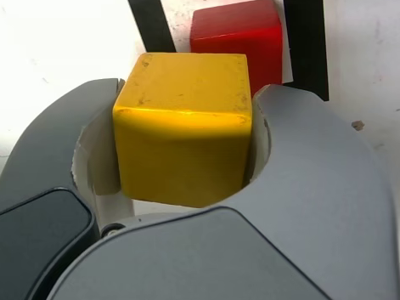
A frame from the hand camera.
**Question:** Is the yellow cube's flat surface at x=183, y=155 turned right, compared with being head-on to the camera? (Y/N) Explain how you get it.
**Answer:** Normal (right, down, forward): x=-0.08, y=0.61, z=-0.78
Result: N

